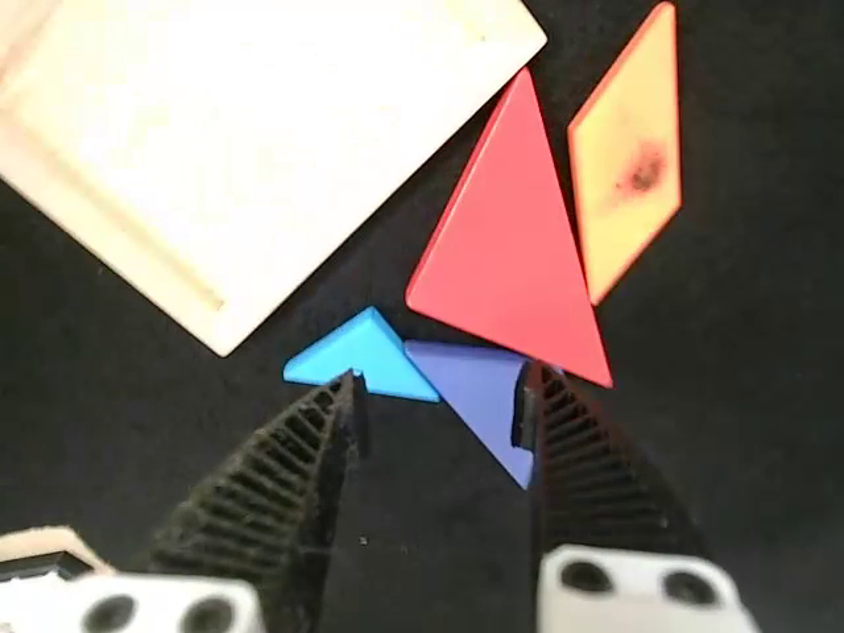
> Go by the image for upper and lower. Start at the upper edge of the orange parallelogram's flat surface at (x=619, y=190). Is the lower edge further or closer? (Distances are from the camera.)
Further
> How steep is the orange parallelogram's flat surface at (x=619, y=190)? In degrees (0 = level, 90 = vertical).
8°
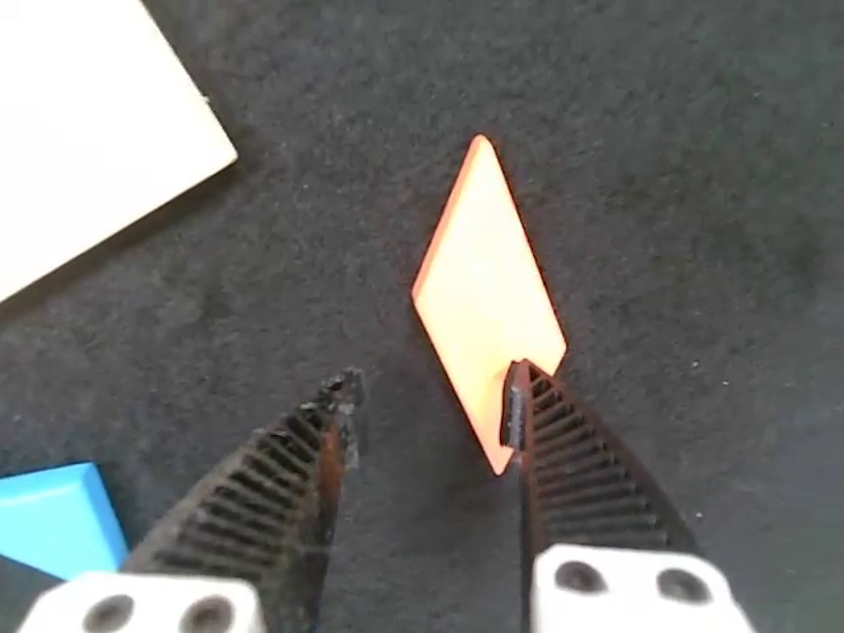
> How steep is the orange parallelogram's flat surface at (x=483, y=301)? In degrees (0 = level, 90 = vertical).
3°
